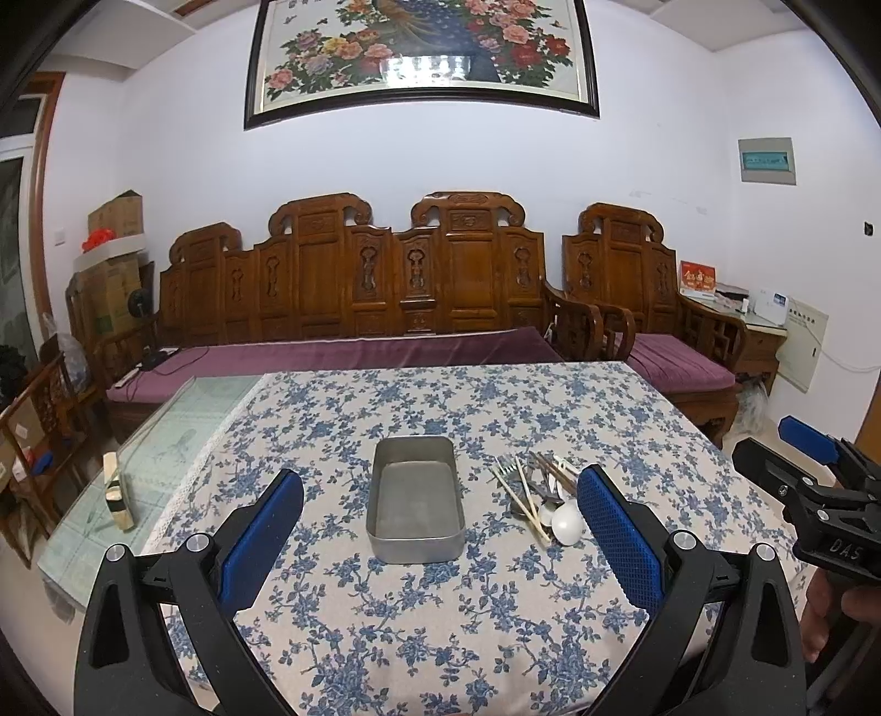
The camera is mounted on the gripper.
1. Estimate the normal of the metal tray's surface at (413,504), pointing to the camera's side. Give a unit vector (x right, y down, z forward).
(-0.01, -0.92, -0.40)
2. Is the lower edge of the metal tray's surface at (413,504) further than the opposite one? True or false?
False.
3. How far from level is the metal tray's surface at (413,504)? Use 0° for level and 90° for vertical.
1°.
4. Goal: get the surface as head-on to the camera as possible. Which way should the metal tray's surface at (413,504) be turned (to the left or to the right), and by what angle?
Turn it 4° right.
